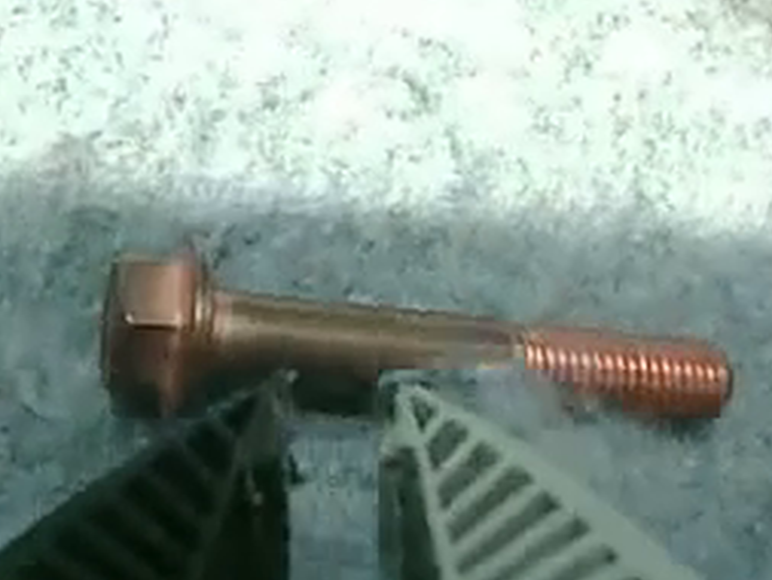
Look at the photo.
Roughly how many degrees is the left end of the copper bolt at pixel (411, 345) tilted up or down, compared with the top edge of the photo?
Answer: up by 4°
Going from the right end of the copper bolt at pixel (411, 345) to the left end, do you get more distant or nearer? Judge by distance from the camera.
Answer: nearer
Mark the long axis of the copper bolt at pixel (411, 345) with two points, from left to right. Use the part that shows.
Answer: (101, 322) and (731, 370)
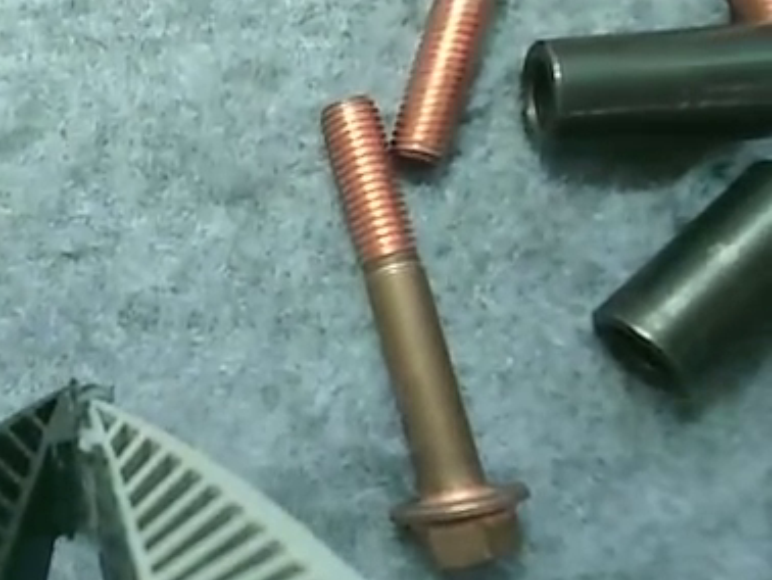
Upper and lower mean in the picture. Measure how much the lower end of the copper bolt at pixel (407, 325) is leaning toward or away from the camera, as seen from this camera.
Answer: toward by 5°
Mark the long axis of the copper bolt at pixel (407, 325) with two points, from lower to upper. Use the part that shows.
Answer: (474, 566) and (346, 100)
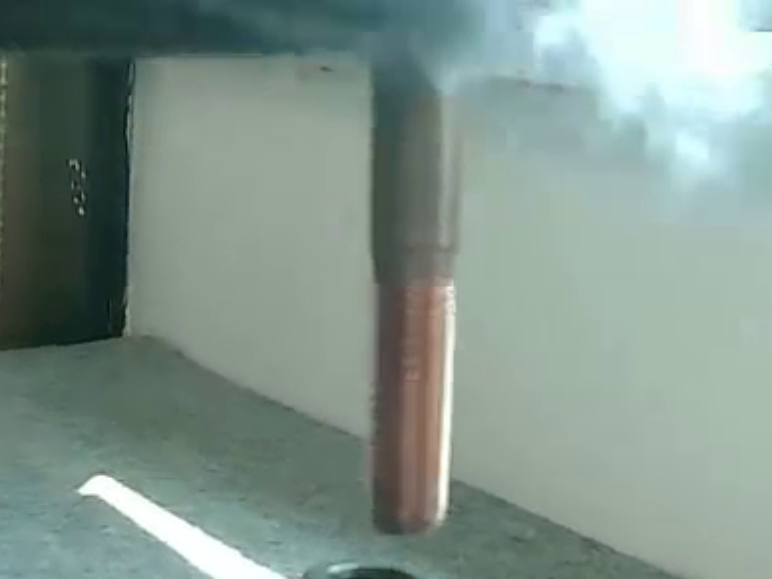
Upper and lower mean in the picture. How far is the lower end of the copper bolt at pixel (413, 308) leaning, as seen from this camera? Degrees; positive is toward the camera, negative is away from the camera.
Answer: -17
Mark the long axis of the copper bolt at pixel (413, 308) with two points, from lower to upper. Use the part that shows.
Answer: (411, 532) and (414, 60)
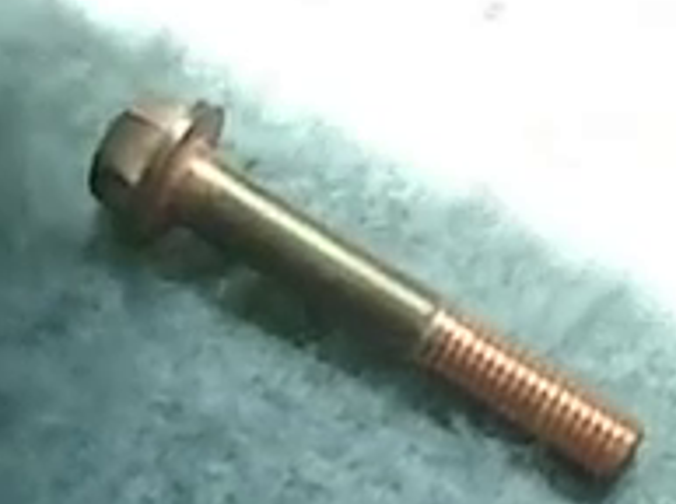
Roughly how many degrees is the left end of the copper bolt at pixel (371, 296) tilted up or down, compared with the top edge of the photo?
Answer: up by 31°
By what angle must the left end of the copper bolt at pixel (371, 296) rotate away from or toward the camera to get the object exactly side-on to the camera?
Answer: turn it toward the camera by 5°
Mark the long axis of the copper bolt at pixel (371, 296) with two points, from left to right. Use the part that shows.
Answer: (106, 133) and (634, 456)
